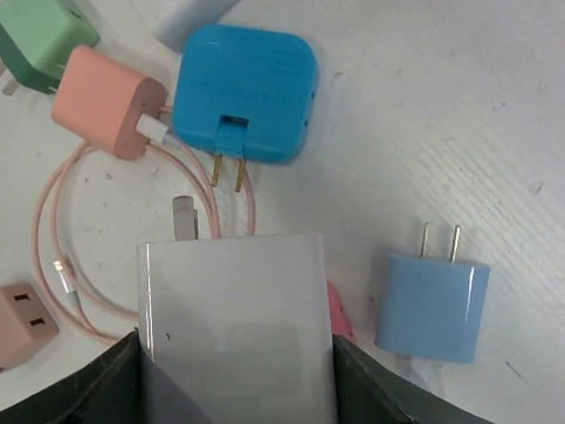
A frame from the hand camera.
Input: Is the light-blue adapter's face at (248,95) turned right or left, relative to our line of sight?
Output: left
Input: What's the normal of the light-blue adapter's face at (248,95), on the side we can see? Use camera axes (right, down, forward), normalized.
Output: [-0.18, 0.00, -0.98]
